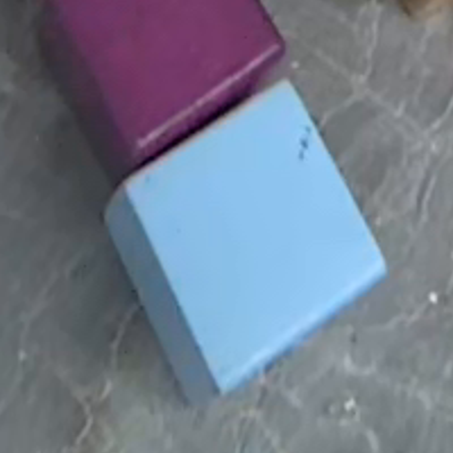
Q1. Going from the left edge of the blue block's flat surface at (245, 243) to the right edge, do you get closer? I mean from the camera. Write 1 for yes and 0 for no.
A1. 0

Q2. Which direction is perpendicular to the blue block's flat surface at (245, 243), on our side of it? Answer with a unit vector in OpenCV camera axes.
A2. (0.17, -0.14, -0.98)

